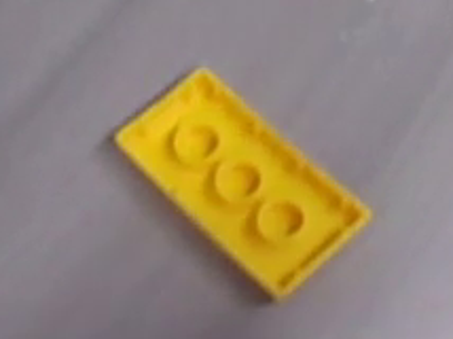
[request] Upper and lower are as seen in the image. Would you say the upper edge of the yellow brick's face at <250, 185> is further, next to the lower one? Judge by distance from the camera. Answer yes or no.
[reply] yes
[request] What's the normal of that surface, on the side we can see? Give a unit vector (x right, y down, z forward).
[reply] [-0.06, -0.28, -0.96]
